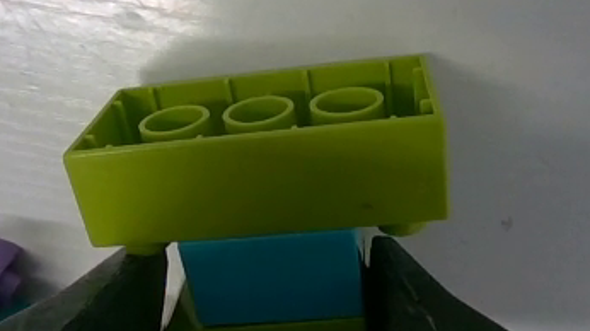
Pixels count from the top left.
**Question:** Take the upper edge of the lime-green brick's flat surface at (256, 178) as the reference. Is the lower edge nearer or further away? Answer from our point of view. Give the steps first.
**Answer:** Normal (right, down, forward): [-0.05, 0.44, -0.90]
Result: further away

